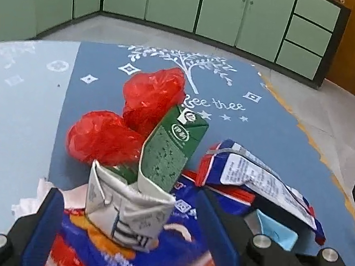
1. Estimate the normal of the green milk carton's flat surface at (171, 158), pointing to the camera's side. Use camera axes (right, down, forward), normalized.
[0.72, -0.42, -0.56]
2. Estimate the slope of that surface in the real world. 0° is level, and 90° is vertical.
34°
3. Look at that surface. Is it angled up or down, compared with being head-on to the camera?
up
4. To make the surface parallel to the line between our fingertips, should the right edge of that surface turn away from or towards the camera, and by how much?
turn it towards the camera by 36°
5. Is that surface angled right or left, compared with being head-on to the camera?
right
